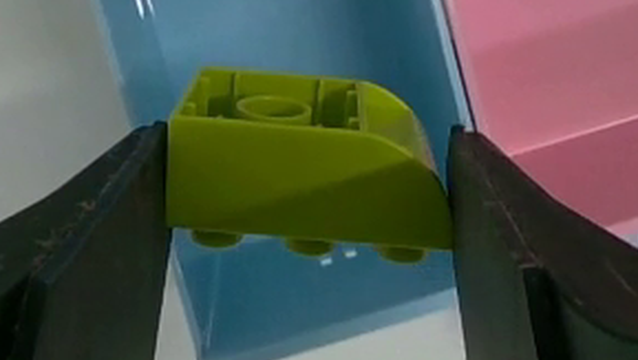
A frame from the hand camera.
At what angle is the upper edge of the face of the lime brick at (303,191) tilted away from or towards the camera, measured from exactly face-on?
15° towards the camera
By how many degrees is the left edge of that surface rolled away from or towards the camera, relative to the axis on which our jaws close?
3° away from the camera
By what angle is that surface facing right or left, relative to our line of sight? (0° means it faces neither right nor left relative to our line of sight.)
6° left
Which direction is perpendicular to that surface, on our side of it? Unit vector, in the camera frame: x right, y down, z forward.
[-0.08, 0.25, -0.96]
